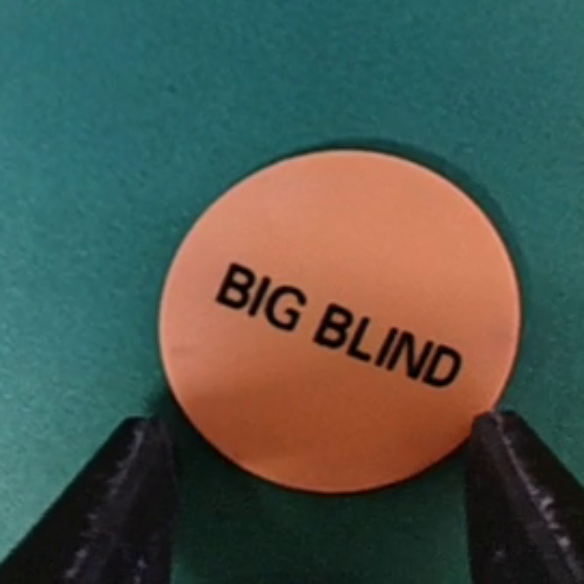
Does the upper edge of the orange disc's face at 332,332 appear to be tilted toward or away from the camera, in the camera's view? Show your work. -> Normal (right, down, forward): (0.02, 0.20, -0.98)
Result: Toward.
